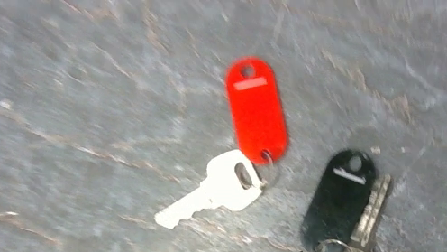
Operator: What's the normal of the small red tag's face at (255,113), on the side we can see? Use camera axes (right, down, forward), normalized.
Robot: x=-0.34, y=-0.25, z=-0.91
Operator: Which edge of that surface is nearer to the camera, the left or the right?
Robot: The right edge
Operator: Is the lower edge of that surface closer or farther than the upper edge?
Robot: Closer
